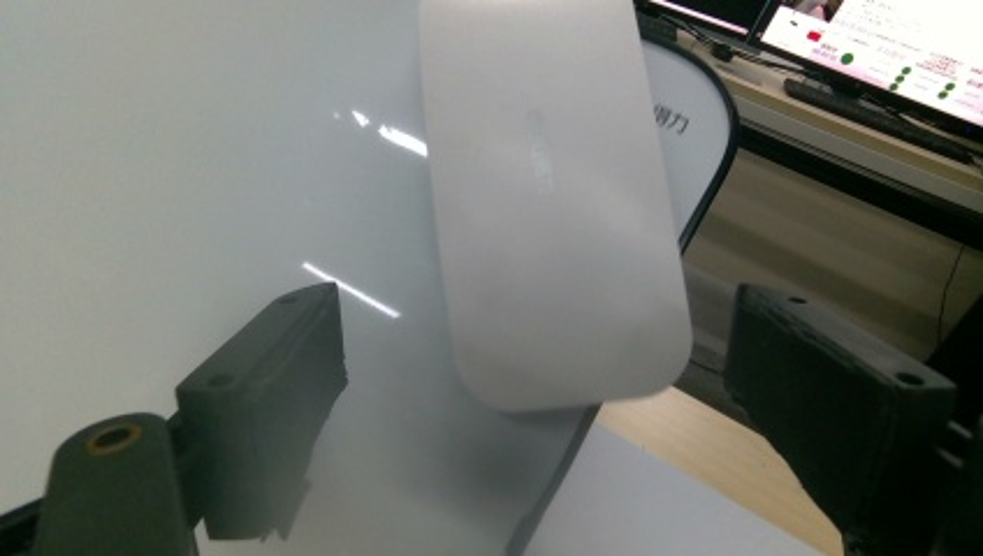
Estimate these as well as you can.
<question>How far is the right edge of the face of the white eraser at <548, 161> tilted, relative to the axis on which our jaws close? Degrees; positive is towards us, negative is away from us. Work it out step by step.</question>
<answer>Normal (right, down, forward): [-0.15, -0.14, -0.98]
Line between the fingertips: [1.00, 0.01, 0.01]
Result: 9</answer>
